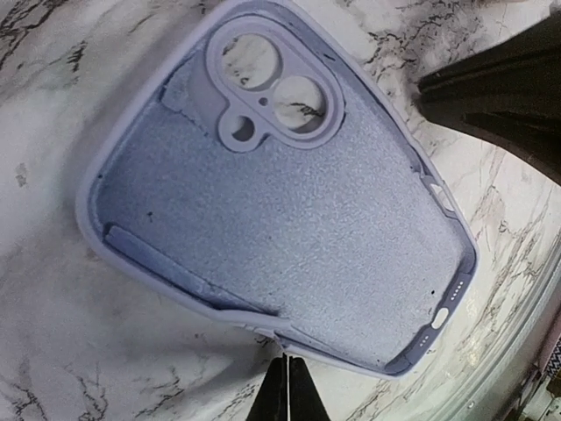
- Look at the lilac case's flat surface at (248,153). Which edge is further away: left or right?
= right
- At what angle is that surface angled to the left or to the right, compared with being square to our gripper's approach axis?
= 26° right
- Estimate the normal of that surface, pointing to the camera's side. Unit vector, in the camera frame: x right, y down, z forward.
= x=0.41, y=0.20, z=-0.89
